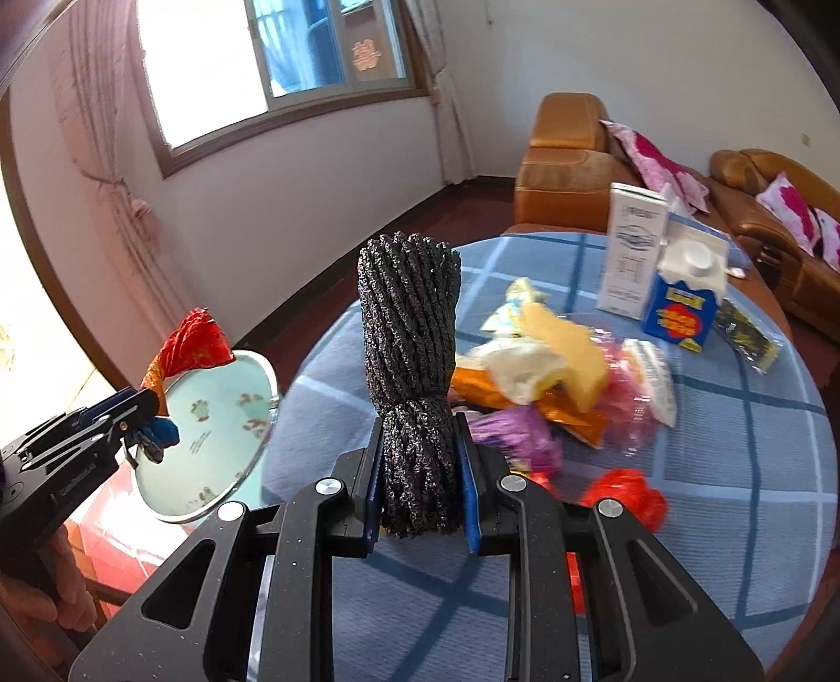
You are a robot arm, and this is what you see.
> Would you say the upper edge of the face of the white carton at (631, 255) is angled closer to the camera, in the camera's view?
Yes
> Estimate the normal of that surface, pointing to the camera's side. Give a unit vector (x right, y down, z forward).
[-0.55, 0.62, -0.57]
